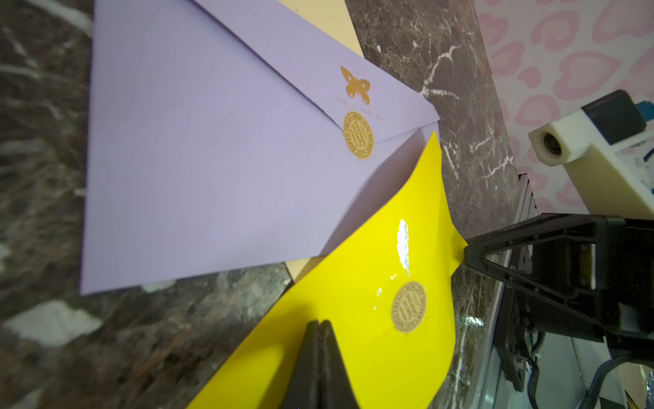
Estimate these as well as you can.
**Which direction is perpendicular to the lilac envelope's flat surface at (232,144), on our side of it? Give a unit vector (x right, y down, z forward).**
(0.63, -0.12, -0.77)

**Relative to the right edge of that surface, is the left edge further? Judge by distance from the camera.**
no

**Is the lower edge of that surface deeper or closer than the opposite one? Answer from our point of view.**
closer

